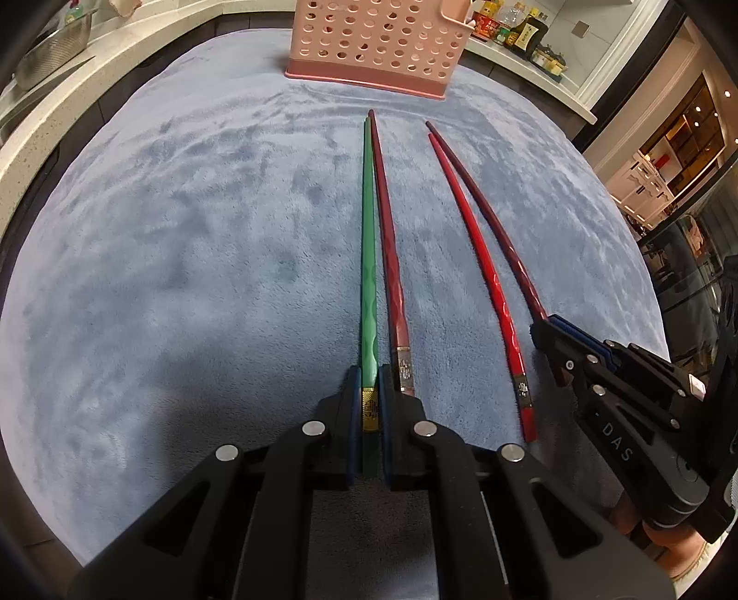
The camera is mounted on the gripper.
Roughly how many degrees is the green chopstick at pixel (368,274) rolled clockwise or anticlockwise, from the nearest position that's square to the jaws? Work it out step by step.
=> Ends: upper (368,118); lower (369,431)
Axis, lower to upper (right, down, forward): [0.00, -0.91, 0.41]
Fingers: [-0.01, -0.27, 0.96]
Result: 0°
